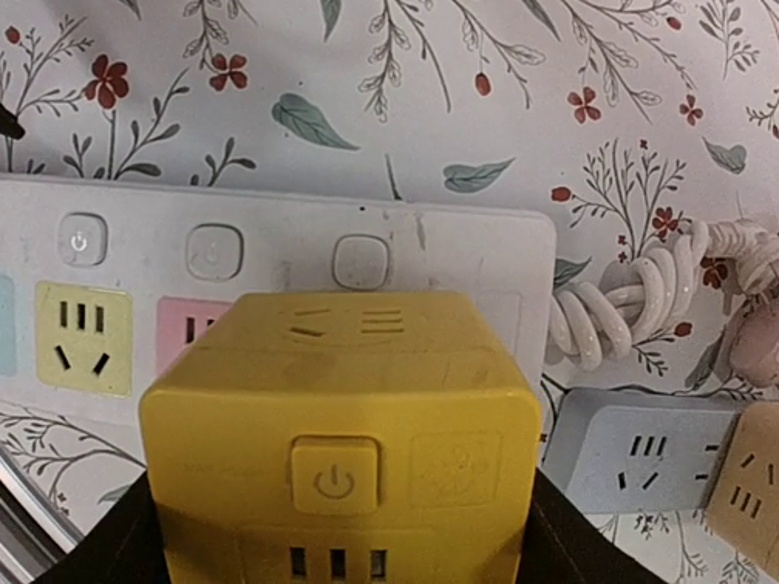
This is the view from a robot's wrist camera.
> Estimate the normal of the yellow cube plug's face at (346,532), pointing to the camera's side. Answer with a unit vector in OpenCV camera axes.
x=0.06, y=0.17, z=-0.98
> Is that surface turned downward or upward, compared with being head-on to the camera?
down
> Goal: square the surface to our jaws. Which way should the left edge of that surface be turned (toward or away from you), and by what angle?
turn it toward me by 2 degrees
